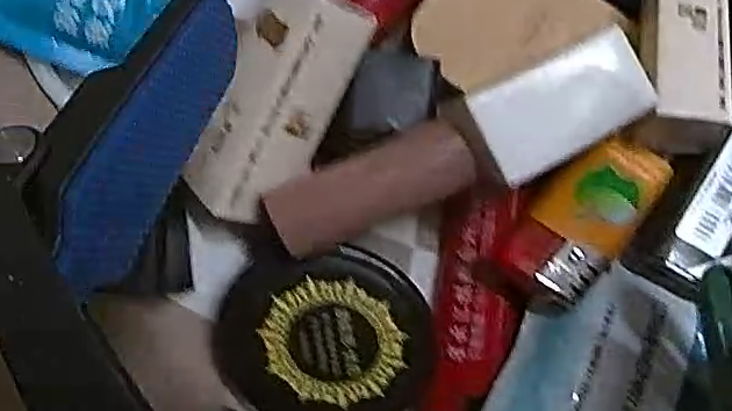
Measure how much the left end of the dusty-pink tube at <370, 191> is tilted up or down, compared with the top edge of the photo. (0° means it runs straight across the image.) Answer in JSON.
{"direction": "down", "degrees": 24}

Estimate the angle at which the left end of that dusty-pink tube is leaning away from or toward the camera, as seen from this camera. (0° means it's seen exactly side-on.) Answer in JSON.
{"direction": "away", "degrees": 1}

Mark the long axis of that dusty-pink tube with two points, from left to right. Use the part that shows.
<269, 234> and <470, 142>

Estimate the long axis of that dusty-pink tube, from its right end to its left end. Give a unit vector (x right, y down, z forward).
(-0.89, 0.45, 0.02)

